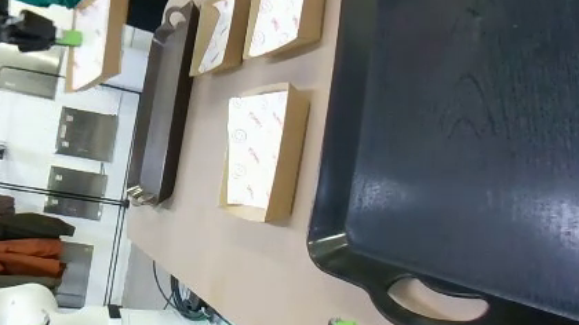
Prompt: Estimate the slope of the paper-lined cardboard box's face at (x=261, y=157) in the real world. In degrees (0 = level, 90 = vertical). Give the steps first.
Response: Normal (right, down, forward): [-0.85, -0.14, -0.52]
Up: [-0.85, -0.18, -0.50]
Result: 2 deg.

